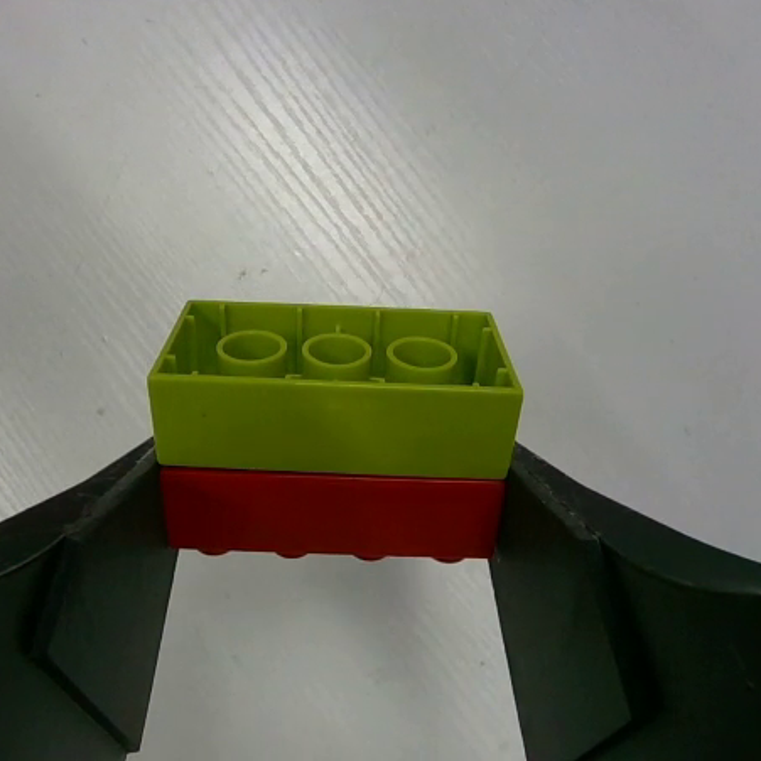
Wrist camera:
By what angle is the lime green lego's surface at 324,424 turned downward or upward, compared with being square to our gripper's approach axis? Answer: 22 deg up
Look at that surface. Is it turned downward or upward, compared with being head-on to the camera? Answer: down
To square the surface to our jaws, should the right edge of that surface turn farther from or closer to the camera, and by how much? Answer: turn it 1 deg farther from the camera
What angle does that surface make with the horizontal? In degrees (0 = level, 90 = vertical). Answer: 35 deg
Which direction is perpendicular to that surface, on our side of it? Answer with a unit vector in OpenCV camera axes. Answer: [0.03, 0.49, -0.87]
